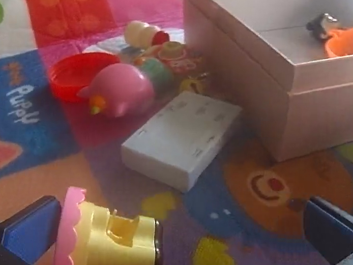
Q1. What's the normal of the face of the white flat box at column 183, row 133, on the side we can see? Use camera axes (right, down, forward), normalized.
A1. x=-0.03, y=-0.79, z=-0.61

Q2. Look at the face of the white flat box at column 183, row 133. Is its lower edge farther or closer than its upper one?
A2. Closer.

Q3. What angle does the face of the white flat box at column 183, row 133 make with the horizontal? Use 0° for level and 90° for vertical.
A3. 1°.

